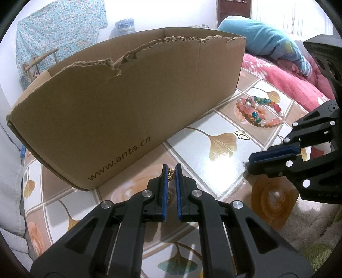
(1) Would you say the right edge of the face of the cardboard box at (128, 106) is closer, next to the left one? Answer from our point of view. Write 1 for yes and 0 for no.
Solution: 0
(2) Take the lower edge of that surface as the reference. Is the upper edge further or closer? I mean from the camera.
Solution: closer
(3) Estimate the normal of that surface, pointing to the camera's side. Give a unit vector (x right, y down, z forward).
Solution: (0.64, 0.60, -0.48)
